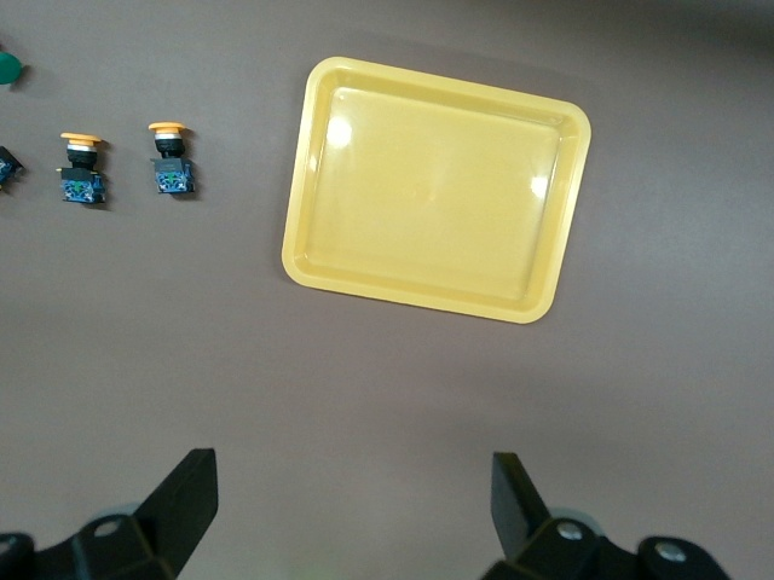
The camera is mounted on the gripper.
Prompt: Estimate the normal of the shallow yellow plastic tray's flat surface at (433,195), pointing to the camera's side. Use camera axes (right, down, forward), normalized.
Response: x=0.01, y=0.16, z=-0.99

